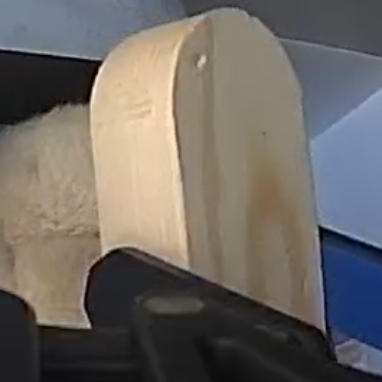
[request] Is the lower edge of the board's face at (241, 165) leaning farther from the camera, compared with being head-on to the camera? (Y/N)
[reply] N
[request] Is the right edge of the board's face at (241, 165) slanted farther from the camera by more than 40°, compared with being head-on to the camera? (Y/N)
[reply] Y
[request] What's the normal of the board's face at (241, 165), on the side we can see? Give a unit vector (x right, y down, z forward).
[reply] (0.72, -0.10, -0.69)
